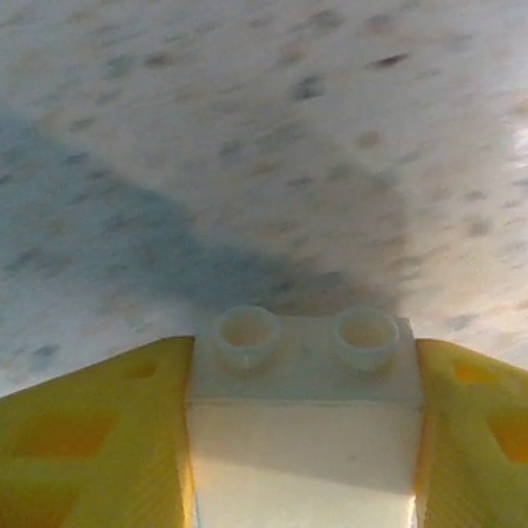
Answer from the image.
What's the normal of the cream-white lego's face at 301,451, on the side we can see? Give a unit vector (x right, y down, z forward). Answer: x=-0.08, y=0.63, z=-0.78
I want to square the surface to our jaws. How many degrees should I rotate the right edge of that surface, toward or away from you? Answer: turn it 1° away from me
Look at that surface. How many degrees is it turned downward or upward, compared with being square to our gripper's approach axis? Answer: 1° down
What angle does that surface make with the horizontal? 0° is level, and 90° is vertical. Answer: 3°
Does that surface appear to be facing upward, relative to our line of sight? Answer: no
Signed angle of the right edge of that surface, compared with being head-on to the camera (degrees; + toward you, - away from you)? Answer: 3
